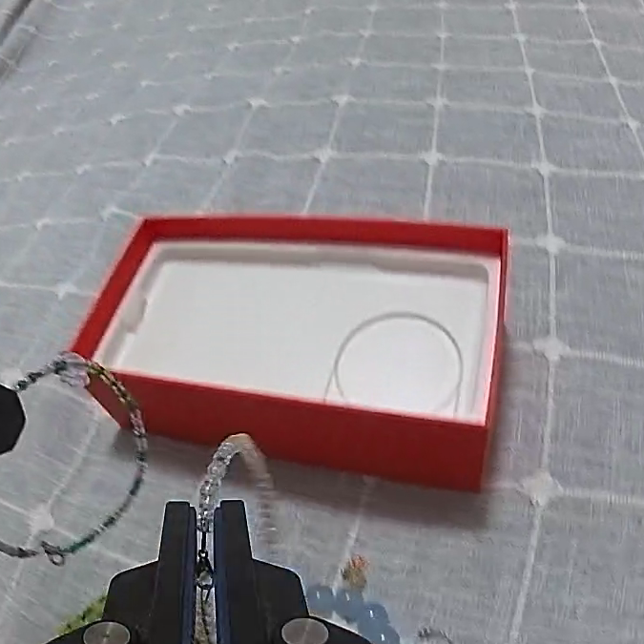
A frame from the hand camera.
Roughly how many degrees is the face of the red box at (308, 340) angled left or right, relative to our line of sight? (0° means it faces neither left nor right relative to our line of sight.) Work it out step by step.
Normal (right, down, forward): [-0.19, -0.56, -0.81]
Result: 14 degrees left
